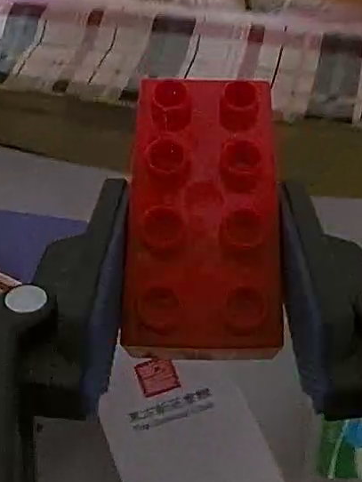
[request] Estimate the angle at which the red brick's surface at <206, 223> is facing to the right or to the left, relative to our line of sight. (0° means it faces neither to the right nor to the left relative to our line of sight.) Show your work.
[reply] Normal (right, down, forward): (-0.06, -0.31, -0.95)
Result: 1 deg left.
